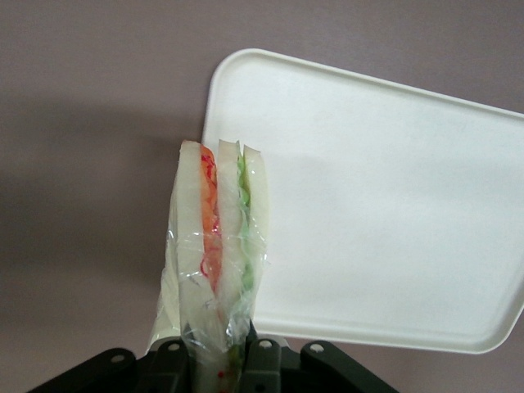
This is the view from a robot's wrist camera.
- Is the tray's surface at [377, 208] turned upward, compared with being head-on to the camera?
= no
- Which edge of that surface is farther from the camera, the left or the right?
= the right edge
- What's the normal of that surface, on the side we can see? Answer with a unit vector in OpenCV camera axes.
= (0.10, 0.29, -0.95)
